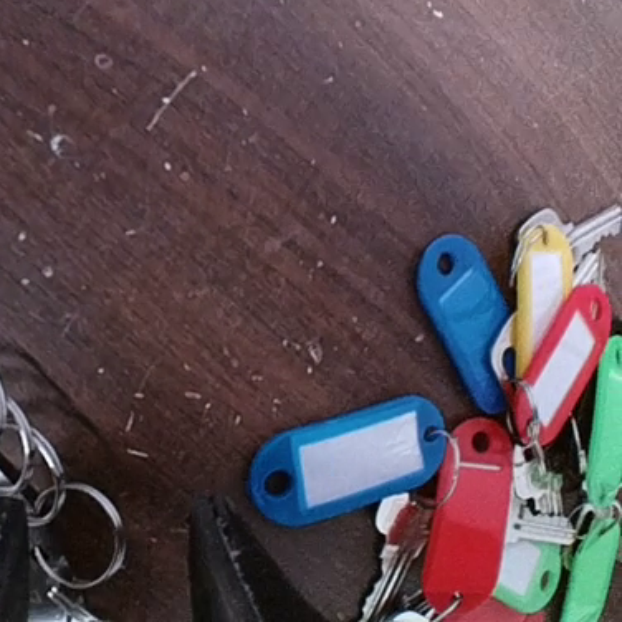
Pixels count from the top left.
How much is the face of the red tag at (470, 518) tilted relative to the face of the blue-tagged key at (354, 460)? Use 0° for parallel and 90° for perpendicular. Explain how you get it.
Normal (right, down, forward): (0.28, -0.34, -0.90)
Other normal: (0.33, -0.07, -0.94)
Result: 16 degrees
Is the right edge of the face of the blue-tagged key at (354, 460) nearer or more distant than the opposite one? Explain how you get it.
Normal (right, down, forward): (0.33, -0.07, -0.94)
Result: more distant
